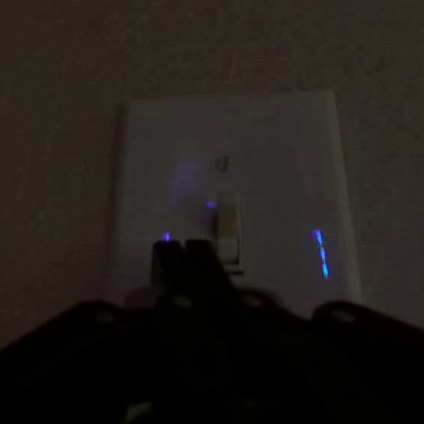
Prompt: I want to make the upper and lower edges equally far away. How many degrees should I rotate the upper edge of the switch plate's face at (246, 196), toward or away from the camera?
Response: Turn it toward the camera by 28 degrees.

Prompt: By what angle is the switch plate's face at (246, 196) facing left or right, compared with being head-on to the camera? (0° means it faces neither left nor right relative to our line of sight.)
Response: Right by 3 degrees.

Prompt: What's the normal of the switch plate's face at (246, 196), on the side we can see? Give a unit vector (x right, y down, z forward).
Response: [0.00, -0.44, -0.90]

